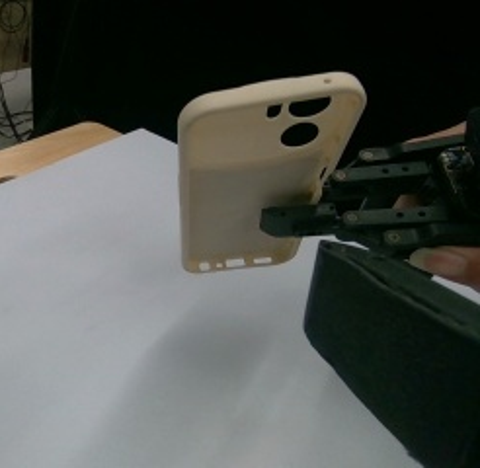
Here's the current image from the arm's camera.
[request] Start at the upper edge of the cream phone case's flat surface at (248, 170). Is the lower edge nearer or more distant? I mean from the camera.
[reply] More distant.
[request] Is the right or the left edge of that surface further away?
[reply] Right.
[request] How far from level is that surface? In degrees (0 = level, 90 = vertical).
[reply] 71 degrees.
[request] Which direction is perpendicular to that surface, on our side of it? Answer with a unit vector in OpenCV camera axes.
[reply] [0.21, 0.84, -0.50]
